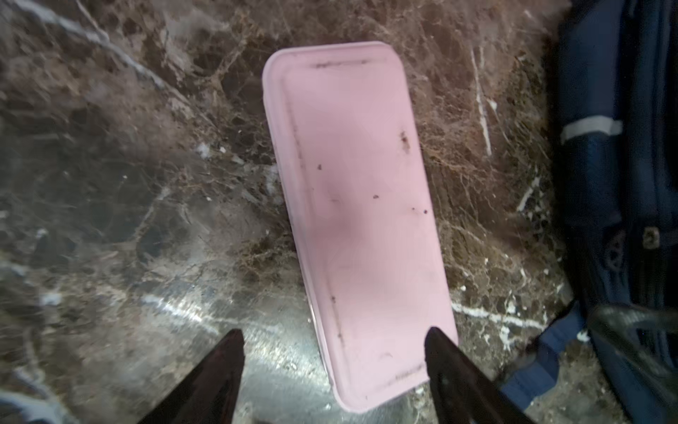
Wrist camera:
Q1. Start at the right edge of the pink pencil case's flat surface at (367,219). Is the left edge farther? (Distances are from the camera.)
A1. No.

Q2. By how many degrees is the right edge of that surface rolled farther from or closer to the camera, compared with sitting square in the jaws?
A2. Farther from the camera by 15 degrees.

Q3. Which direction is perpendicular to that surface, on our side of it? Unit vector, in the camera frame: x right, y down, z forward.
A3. x=0.29, y=0.01, z=-0.96

